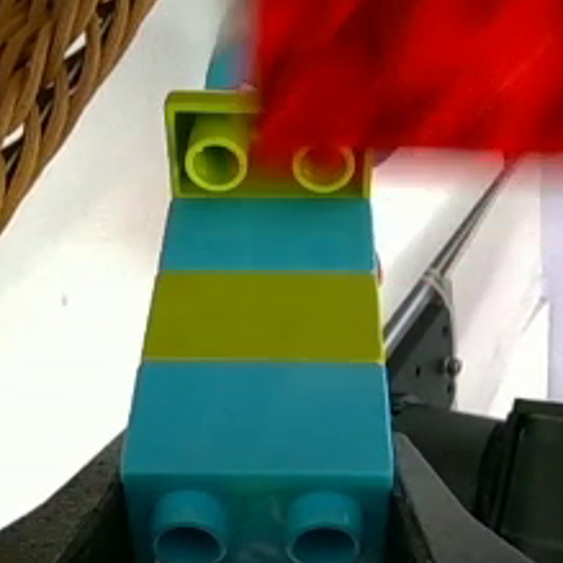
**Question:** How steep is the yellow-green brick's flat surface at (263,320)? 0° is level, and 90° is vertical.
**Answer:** 79°.

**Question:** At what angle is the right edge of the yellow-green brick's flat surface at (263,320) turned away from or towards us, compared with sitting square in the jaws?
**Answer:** 0°.

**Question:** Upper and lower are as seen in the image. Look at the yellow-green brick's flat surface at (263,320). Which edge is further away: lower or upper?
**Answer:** Upper.

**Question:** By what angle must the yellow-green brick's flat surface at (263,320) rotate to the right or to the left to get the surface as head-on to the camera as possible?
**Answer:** Turn it 2° right.

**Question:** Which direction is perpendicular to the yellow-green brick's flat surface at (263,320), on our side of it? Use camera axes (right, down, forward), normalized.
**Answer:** x=-0.01, y=-0.76, z=-0.65

